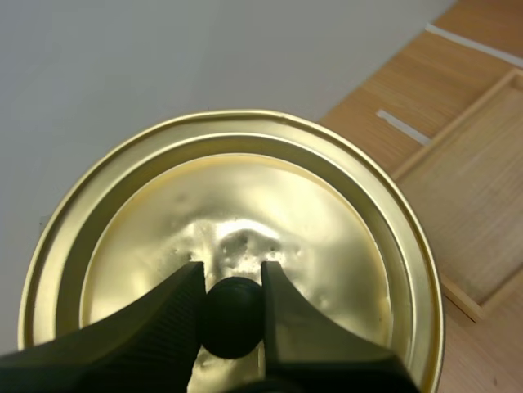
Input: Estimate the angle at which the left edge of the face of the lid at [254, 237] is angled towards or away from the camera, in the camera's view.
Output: 3° away from the camera
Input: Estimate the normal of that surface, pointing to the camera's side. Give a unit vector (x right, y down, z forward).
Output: (-0.03, -0.17, -0.98)
